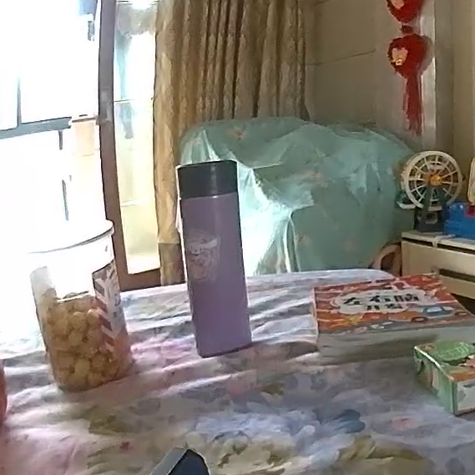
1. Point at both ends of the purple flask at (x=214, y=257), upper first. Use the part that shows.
(x=205, y=162) and (x=227, y=353)
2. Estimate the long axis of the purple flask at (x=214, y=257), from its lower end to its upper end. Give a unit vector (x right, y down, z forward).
x=-0.11, y=-0.98, z=-0.15
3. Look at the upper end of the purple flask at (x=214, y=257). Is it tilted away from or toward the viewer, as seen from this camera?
Toward the viewer.
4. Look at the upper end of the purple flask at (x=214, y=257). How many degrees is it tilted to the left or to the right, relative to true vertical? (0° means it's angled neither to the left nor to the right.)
0°.
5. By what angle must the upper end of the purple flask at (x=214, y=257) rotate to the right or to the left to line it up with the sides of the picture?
Turn it to the right by 7°.
